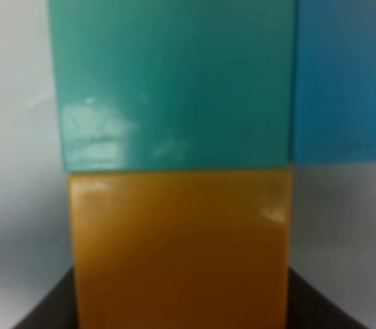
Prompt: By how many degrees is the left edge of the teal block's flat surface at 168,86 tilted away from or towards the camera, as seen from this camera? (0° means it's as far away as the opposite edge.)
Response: 0°

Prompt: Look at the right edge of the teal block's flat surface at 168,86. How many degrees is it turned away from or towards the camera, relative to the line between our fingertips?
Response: 4° towards

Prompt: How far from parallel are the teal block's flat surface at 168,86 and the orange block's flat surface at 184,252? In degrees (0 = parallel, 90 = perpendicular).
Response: 2°

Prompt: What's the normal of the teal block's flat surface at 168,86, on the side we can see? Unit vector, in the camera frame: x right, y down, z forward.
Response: [0.04, 0.21, -0.98]

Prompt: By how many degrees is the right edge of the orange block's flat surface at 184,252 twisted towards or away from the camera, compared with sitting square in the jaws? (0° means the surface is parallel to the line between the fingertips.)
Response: 3° towards

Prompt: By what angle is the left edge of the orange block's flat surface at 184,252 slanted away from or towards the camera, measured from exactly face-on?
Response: 3° towards

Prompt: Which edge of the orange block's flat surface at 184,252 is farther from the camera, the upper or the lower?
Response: Lower

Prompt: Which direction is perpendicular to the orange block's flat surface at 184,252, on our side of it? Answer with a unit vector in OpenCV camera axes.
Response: [0.06, 0.20, -0.98]

